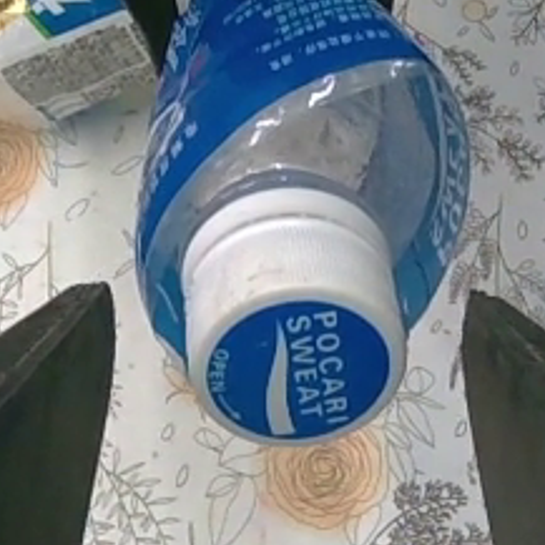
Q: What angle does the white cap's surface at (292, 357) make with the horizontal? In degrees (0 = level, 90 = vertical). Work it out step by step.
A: Normal (right, down, forward): x=0.08, y=0.55, z=-0.83
Up: x=-0.18, y=-0.25, z=-0.95
Result: 50°
